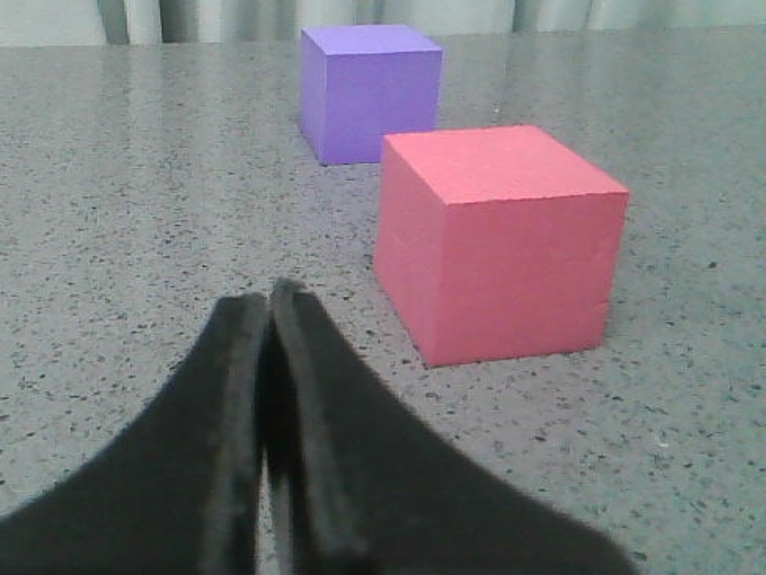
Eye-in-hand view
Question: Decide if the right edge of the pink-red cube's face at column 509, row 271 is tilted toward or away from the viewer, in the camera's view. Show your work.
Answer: Normal (right, down, forward): (0.29, 0.52, -0.80)
Result: Away.

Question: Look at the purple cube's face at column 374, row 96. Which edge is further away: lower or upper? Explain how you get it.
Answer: Normal (right, down, forward): (0.29, 0.54, -0.79)
Result: Lower.

